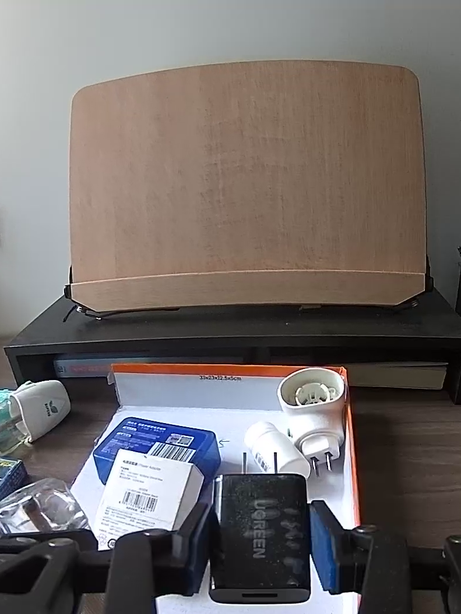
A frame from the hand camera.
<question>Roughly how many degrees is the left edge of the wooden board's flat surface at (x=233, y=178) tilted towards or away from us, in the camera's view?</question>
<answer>8° away</answer>
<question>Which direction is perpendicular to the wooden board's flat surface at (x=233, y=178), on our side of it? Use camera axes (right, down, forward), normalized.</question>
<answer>(-0.14, 0.11, -0.98)</answer>
